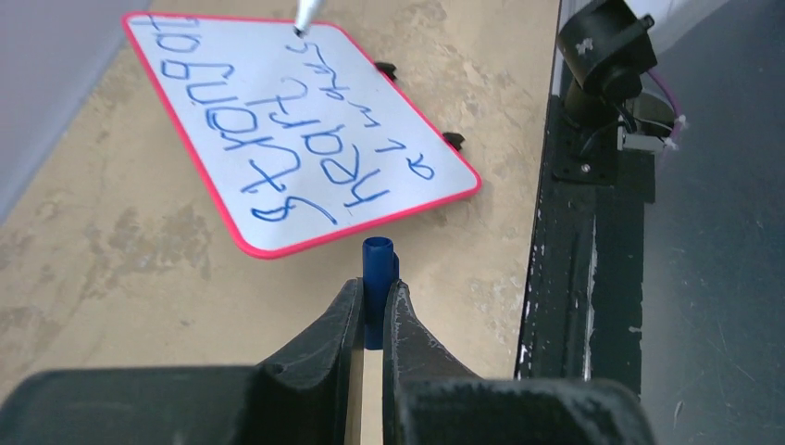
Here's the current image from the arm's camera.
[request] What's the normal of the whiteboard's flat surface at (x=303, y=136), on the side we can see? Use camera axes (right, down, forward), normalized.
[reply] (0.33, -0.64, -0.70)
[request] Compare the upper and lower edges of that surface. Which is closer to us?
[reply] The lower edge
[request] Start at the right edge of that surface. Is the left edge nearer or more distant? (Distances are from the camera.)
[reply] Nearer
